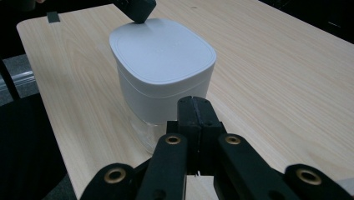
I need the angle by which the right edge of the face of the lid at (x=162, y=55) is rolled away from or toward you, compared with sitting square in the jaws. Away from me by 3 deg.
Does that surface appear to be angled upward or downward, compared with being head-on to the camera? Upward.
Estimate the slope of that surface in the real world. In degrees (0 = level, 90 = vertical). 1 deg.
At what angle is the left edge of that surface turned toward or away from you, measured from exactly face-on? Toward me by 1 deg.
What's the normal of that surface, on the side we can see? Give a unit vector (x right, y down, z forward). (0.07, -0.62, -0.78)
